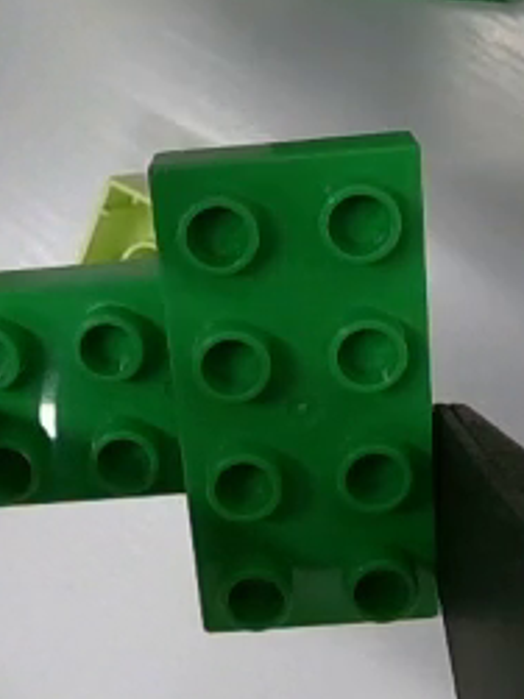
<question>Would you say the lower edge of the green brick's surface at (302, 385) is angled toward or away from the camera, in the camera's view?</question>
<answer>away from the camera</answer>
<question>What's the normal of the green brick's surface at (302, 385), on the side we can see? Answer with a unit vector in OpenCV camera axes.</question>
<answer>(-0.01, 0.29, -0.96)</answer>
